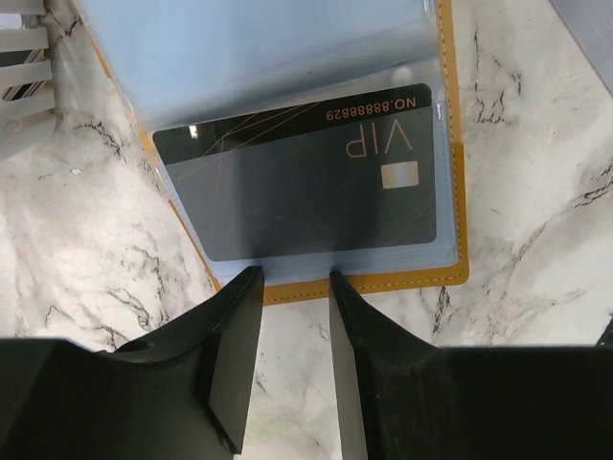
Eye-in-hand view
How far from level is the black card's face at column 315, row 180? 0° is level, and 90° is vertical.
2 degrees

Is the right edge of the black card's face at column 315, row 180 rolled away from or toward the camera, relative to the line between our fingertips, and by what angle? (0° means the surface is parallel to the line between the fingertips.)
Toward by 7 degrees

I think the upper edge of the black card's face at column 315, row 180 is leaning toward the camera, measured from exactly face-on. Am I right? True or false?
True

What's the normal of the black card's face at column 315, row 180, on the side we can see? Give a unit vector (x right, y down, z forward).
[-0.12, 0.49, -0.86]

